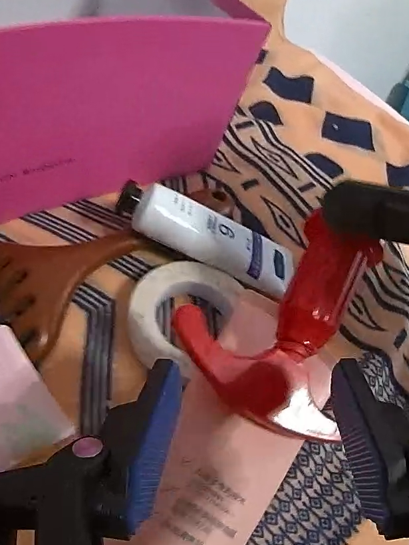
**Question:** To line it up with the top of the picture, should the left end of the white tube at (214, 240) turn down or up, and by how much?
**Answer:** turn it 27° down

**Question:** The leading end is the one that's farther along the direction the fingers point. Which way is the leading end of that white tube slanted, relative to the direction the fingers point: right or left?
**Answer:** right

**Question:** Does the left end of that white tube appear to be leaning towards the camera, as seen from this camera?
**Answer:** yes

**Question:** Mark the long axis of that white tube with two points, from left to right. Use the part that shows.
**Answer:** (137, 201) and (291, 278)

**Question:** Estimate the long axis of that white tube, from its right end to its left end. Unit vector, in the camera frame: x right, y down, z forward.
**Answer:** [-0.83, -0.37, -0.41]

